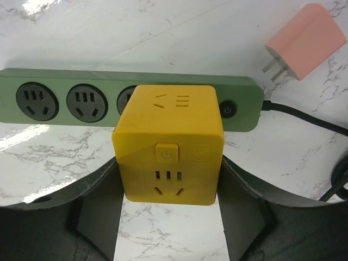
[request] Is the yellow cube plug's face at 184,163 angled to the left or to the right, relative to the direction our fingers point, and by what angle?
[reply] 4° left
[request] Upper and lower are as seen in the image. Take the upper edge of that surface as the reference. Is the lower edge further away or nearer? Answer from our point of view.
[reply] further away
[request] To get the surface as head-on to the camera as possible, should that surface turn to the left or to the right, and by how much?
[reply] turn it 2° right
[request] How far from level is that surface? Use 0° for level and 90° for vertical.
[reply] 5°
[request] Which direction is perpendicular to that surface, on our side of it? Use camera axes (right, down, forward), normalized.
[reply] x=-0.06, y=0.54, z=-0.84
